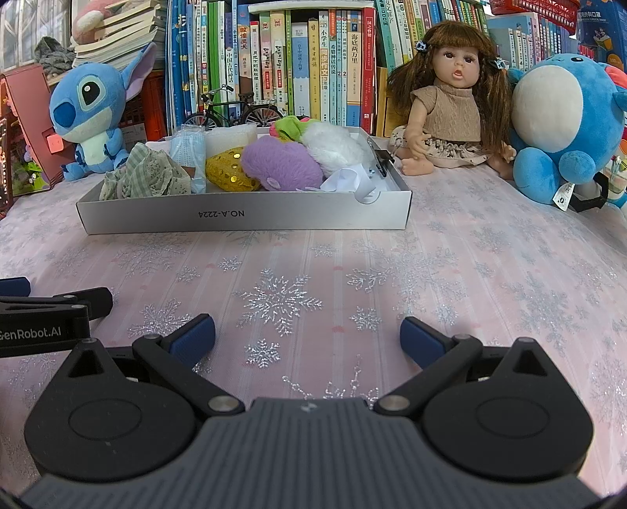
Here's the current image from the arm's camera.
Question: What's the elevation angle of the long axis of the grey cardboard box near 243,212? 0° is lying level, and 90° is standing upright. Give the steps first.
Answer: Ends: right 411,213; left 77,220
Axis, left to right (right, down, forward): [1.00, 0.00, 0.03]
Up: [0.01, -0.78, -0.63]
Result: 0 degrees

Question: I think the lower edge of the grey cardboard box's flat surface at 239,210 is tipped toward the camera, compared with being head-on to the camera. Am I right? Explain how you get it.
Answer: Normal (right, down, forward): [0.03, 0.60, -0.80]
Result: no

